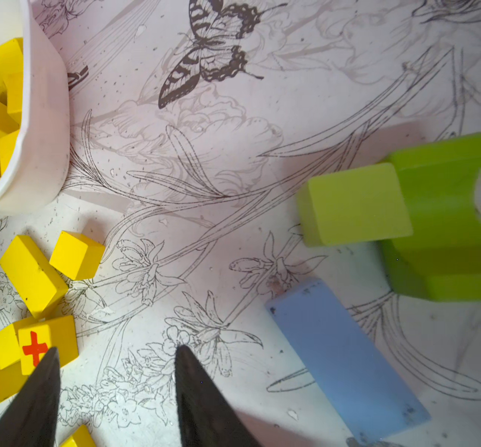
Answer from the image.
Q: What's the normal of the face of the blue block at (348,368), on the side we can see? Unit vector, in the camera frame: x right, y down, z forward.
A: [0.01, -0.12, -0.99]
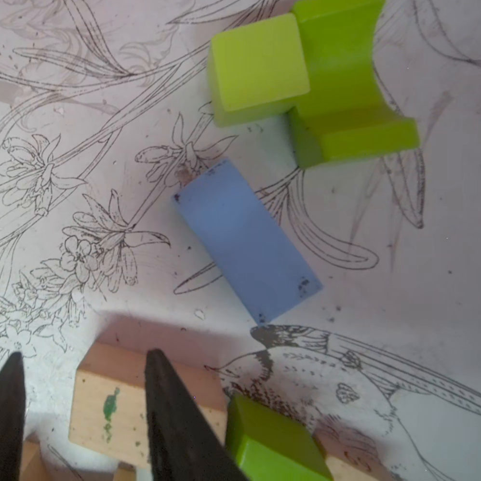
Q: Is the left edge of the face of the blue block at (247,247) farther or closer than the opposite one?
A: closer
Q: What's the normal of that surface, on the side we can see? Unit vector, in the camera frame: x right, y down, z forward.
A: [0.16, 0.09, -0.98]
